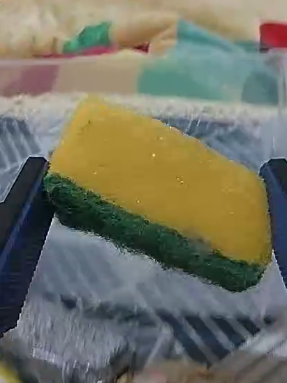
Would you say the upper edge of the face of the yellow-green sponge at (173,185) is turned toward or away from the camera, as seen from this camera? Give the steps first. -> Normal (right, down, forward): [0.22, -0.48, -0.85]
Result: Away
